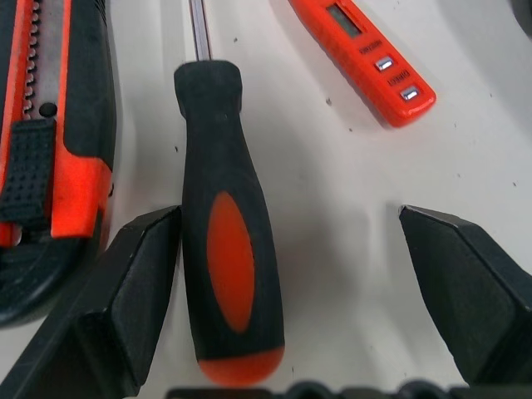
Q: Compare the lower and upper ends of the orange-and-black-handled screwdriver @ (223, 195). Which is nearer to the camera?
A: lower
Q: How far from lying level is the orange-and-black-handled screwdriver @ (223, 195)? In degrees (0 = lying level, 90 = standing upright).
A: 5°
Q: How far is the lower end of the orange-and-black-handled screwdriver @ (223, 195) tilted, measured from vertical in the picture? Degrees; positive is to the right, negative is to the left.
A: 7
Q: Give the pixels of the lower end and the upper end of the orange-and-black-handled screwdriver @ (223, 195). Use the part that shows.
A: (248, 384) and (199, 0)
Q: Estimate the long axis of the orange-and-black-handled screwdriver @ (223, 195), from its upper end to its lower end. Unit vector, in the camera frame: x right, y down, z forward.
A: (0.16, 0.92, -0.36)
